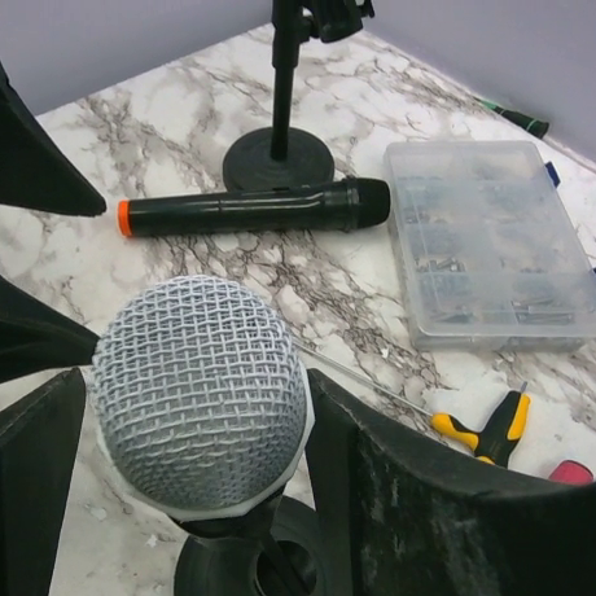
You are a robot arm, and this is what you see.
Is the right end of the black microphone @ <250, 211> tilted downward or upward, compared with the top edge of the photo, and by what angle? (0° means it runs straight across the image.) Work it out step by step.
Ends: right <389, 204>; left <118, 219>
Result: 3° upward
